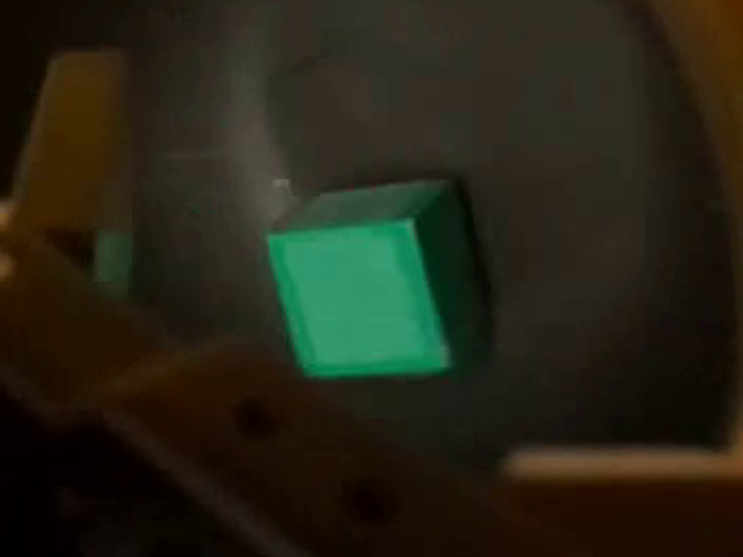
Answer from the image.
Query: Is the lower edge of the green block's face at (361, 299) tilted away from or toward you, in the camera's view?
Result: Away
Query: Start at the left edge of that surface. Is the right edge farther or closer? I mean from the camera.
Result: Closer
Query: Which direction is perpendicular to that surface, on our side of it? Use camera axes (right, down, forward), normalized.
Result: [-0.43, 0.43, -0.79]
